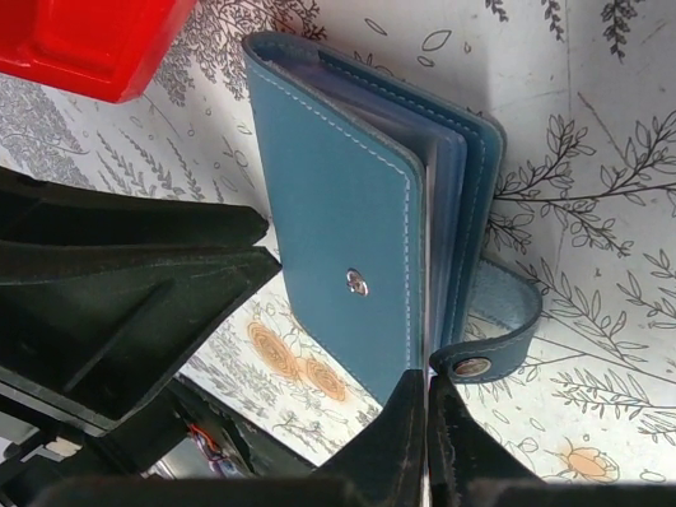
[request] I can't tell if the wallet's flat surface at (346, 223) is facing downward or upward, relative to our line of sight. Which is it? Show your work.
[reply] Normal (right, down, forward): x=-0.80, y=0.43, z=-0.42
Result: Down
